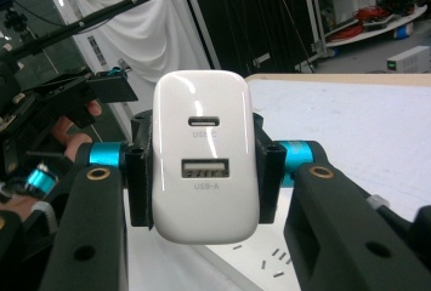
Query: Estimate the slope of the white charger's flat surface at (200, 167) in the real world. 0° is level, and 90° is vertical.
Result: 57°
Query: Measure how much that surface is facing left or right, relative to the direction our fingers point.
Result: left by 5°
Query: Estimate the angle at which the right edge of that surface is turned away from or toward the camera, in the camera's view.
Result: away by 2°
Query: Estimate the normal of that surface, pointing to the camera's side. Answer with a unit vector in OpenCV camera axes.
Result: (0.08, -0.16, -0.98)
